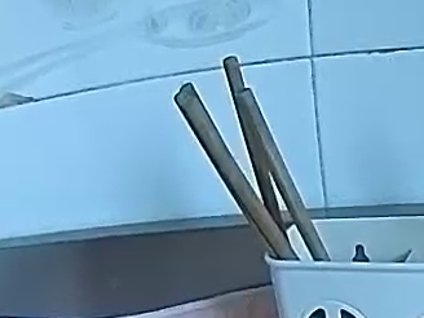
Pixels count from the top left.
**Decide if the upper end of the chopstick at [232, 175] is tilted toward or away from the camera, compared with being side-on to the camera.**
Toward the camera

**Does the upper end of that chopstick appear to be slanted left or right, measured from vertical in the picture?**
Left

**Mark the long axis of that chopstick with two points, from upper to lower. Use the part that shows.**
[178, 87] and [289, 262]

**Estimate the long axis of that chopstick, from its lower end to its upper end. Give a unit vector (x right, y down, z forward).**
(-0.54, -0.81, -0.23)

